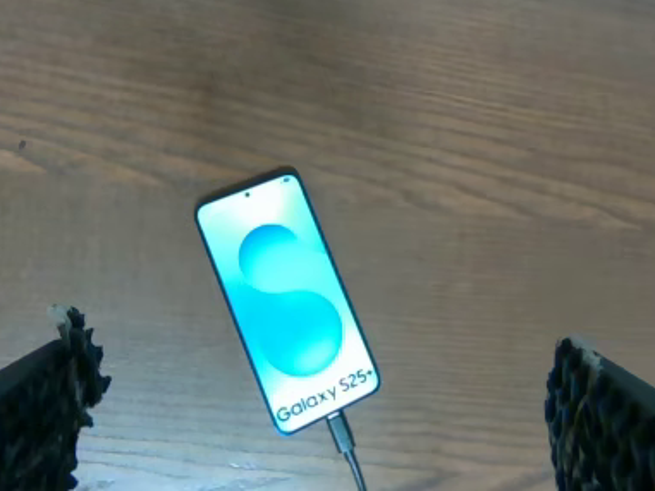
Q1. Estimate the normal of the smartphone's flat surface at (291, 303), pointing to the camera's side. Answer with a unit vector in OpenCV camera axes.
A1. [0.20, -0.07, -0.98]

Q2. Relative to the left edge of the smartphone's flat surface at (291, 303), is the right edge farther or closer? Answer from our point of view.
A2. farther

